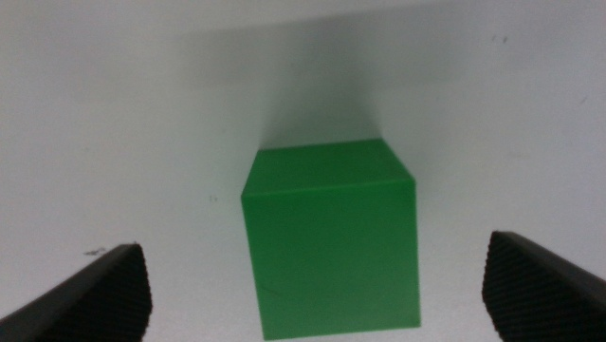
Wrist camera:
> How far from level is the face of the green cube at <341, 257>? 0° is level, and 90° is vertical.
3 deg.
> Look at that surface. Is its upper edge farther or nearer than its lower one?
Nearer.
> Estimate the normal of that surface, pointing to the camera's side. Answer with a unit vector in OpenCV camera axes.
[0.03, 0.26, -0.96]
